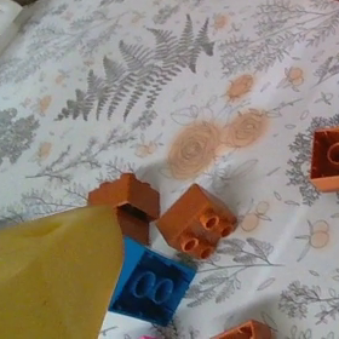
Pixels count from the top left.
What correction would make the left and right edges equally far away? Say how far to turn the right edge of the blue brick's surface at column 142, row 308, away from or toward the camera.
turn it 47° toward the camera
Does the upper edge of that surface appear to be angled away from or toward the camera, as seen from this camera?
toward the camera
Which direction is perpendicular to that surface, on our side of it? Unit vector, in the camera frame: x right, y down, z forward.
(0.71, 0.18, -0.68)
